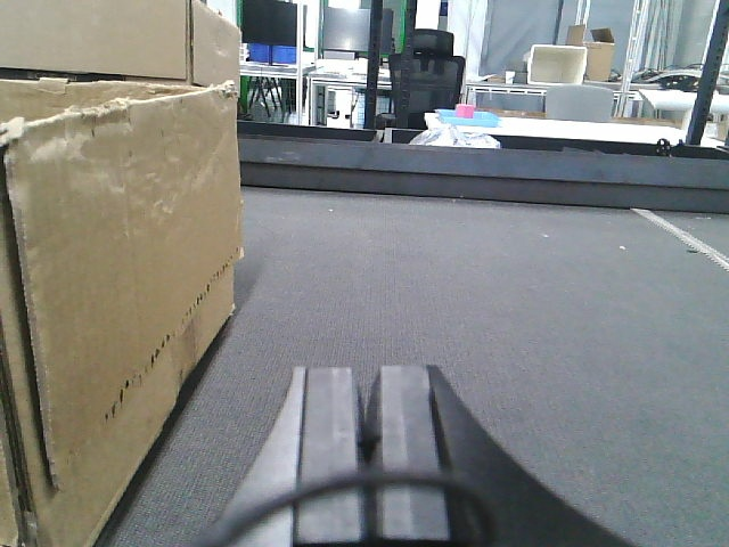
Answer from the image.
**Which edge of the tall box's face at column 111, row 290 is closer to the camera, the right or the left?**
Left.

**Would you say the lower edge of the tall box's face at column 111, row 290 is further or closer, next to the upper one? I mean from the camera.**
Further.

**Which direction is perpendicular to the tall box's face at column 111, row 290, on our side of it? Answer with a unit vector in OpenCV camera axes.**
(1.00, 0.08, -0.01)

